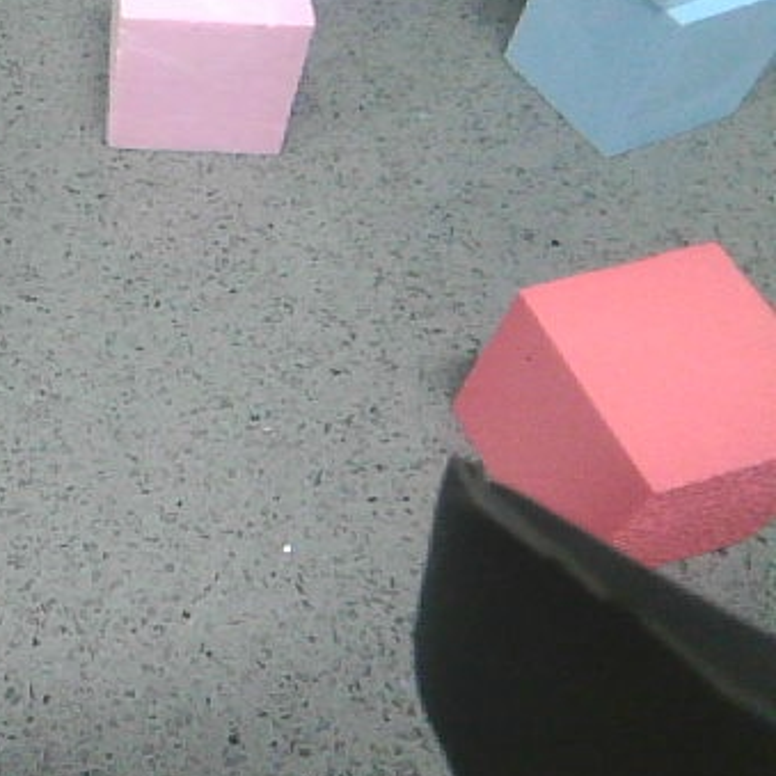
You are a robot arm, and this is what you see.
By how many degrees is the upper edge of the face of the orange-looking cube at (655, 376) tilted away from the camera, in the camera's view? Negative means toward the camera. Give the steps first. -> Normal (right, down, forward): (0.23, -0.50, -0.83)
Result: 34
